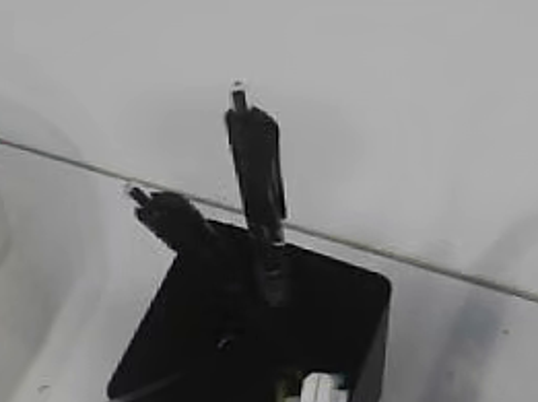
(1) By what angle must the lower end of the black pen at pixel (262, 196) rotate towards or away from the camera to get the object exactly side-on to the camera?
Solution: Turn it towards the camera by 40°.
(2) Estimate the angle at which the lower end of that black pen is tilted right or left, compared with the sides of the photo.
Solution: Right by 9°.
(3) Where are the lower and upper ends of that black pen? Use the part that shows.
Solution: (278, 307) and (244, 82)
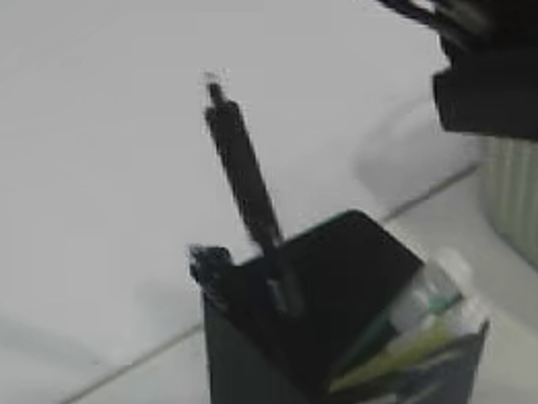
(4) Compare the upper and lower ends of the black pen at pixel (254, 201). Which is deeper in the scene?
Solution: The lower end.
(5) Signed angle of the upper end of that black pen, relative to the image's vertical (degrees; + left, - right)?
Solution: 20
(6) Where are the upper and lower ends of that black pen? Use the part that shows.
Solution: (209, 77) and (296, 318)
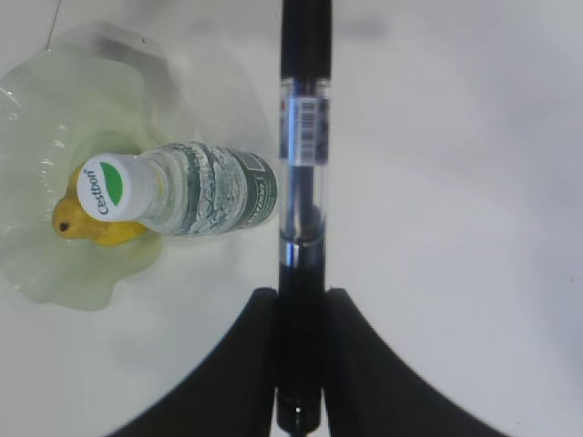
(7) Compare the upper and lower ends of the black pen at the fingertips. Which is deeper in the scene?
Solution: The lower end.
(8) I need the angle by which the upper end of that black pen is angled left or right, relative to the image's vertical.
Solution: Right by 1°.
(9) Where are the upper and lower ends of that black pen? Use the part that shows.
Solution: (308, 0) and (300, 435)
